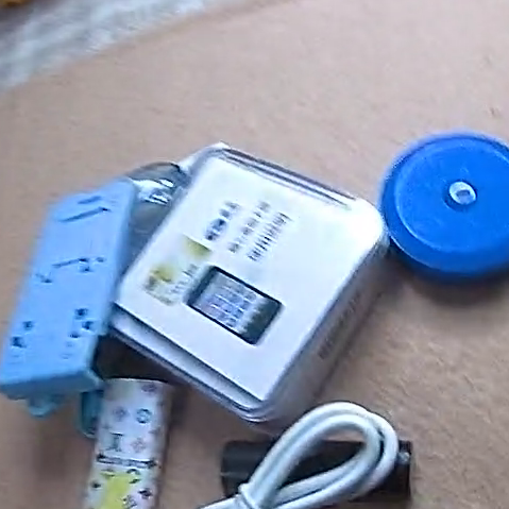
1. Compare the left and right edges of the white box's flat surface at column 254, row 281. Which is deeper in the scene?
Left.
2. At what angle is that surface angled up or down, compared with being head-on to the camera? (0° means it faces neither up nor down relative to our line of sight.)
26° up.
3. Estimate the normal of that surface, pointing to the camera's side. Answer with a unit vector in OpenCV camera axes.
[-0.33, -0.45, -0.83]
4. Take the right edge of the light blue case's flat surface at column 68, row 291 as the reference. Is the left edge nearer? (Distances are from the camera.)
No.
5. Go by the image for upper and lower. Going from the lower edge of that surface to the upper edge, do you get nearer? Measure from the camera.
No.
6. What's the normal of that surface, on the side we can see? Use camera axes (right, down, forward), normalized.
[-0.38, -0.62, -0.69]
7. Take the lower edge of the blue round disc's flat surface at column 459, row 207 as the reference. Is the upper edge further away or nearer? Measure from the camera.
Further away.
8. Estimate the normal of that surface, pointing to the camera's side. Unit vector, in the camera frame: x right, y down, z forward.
[-0.32, -0.44, -0.84]
